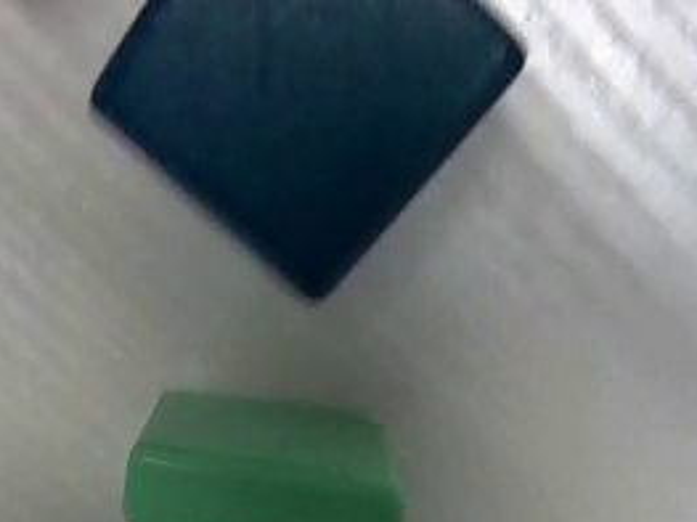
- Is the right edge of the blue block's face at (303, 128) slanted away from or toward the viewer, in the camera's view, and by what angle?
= toward by 5 deg
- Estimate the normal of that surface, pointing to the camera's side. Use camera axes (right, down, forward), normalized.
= (-0.04, 0.15, -0.99)
